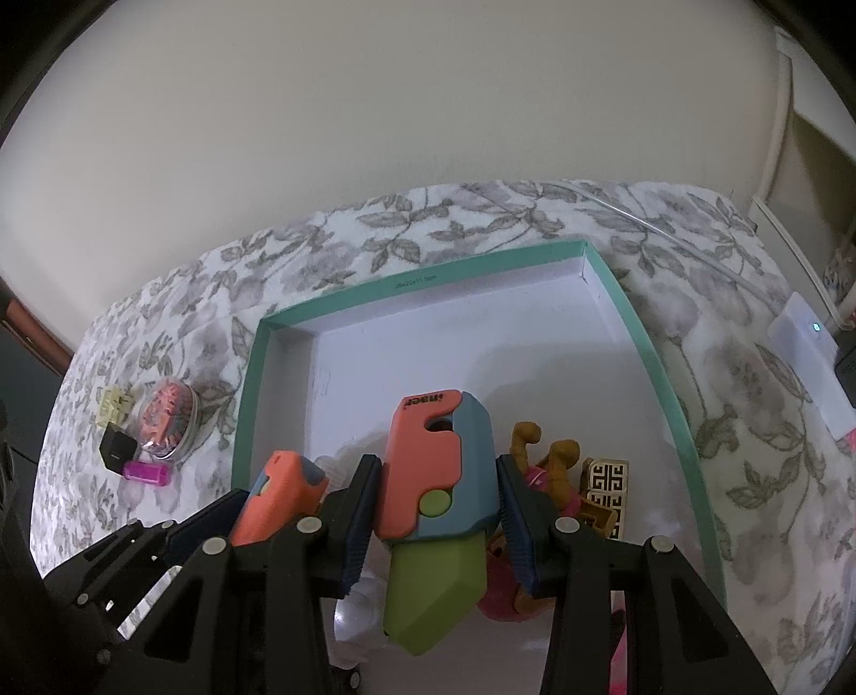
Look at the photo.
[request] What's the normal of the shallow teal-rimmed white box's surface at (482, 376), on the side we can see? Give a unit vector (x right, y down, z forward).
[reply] (-0.22, -0.55, -0.81)
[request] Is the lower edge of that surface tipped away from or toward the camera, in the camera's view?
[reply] Toward.
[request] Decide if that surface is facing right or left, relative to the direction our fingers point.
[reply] Left.
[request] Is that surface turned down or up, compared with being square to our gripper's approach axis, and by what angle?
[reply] Up by 44°.
